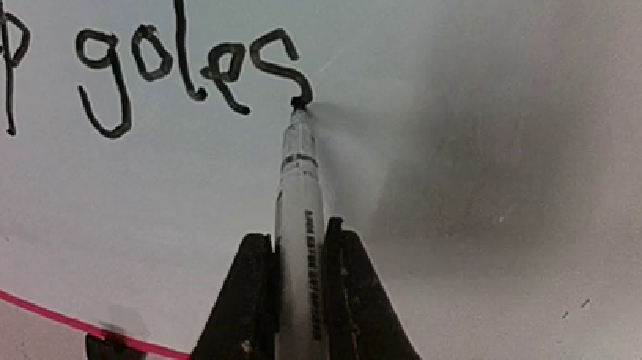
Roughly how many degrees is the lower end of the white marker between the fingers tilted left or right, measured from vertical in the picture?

Right by 2 degrees.

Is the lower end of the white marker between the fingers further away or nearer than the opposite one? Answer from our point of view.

Nearer.

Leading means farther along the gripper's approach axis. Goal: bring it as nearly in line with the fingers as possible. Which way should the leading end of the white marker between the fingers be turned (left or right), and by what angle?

Turn it right by 1 degree.

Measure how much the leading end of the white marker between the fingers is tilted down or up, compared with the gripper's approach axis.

Down by 14 degrees.

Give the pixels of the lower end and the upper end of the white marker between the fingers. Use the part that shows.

(x=303, y=359) and (x=295, y=109)

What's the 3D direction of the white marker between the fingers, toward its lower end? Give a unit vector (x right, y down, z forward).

(0.06, 0.55, -0.83)

